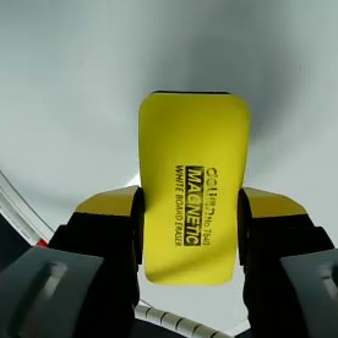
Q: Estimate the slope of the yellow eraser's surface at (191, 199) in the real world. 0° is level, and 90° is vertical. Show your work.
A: Normal (right, down, forward): x=-0.07, y=0.33, z=-0.94
Up: x=-0.07, y=0.32, z=-0.95
Result: 1 deg
